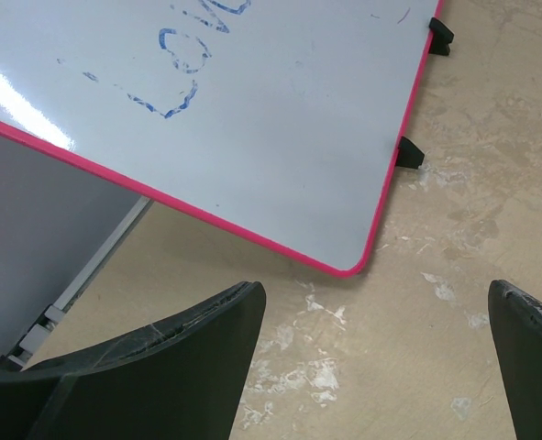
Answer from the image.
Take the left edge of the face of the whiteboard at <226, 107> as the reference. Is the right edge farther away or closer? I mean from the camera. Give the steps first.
Normal (right, down, forward): x=0.43, y=-0.09, z=-0.90
Result: farther away
